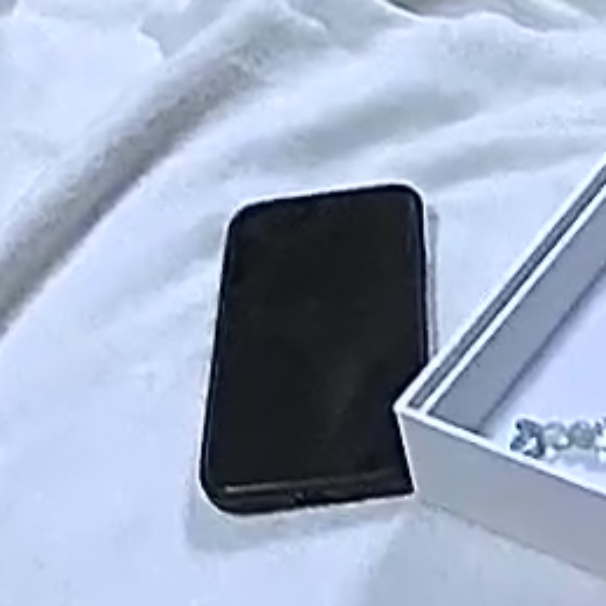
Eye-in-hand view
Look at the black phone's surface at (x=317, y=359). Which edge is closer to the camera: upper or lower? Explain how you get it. Normal (right, down, forward): (-0.18, -0.72, -0.67)
Result: lower
